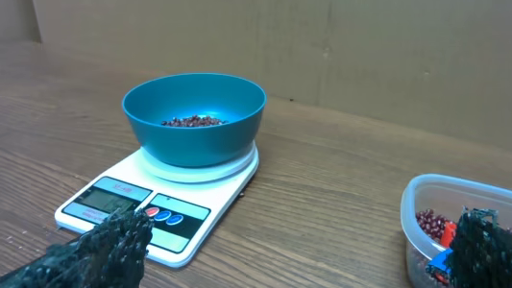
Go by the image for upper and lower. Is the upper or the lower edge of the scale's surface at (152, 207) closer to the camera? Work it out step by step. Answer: Normal (right, down, forward): [-0.02, -0.79, -0.61]
Result: lower
